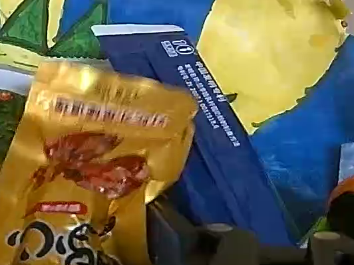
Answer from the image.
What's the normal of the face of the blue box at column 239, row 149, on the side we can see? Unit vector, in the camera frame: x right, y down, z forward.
(0.22, -0.59, -0.77)
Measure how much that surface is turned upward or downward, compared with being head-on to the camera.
up by 37°
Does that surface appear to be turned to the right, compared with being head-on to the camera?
yes
